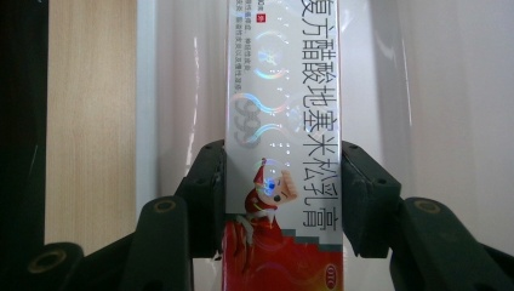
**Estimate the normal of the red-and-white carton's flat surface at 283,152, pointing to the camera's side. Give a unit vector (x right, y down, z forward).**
(-0.05, -0.12, -0.99)

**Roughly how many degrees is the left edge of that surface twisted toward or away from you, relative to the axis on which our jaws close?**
3 deg away from me

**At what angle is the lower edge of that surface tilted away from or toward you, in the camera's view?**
5 deg toward me

